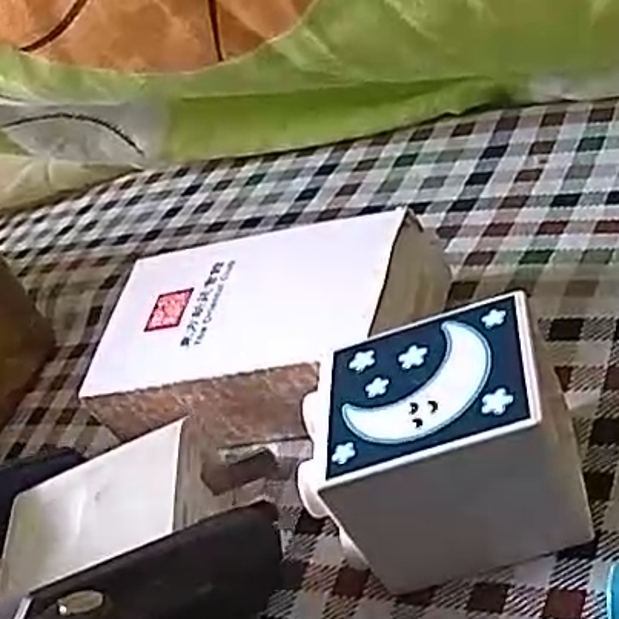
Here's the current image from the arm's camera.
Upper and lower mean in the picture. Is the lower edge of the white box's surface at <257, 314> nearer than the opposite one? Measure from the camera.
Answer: Yes.
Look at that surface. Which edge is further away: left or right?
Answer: Left.
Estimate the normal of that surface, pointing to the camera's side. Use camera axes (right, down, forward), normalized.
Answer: x=-0.46, y=-0.64, z=-0.61
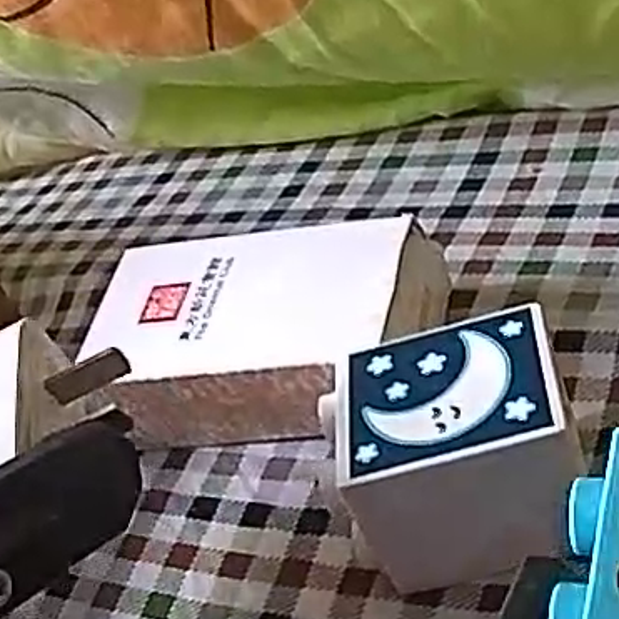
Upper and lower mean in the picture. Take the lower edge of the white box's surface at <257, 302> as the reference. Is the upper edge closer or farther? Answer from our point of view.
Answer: Farther.
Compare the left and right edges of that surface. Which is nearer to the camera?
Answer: Right.
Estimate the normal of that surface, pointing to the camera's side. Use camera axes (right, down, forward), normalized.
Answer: x=-0.38, y=-0.67, z=-0.64
